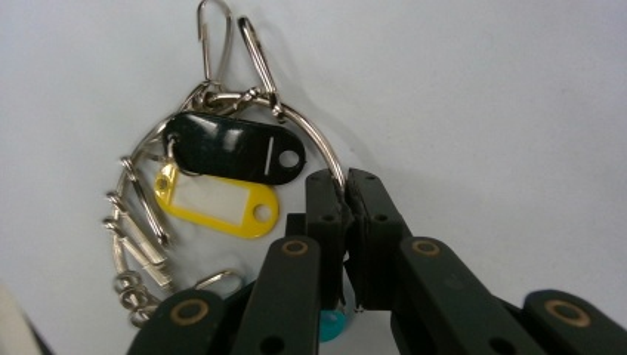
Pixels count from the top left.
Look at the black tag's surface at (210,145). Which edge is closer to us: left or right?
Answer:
Right
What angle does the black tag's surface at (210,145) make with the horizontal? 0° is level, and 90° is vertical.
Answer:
6°
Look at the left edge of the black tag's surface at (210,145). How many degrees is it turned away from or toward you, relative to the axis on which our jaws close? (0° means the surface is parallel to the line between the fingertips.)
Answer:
7° away
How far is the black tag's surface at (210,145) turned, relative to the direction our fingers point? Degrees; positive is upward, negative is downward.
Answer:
9
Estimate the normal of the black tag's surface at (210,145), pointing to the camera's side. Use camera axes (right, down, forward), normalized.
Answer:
(-0.12, 0.16, -0.98)
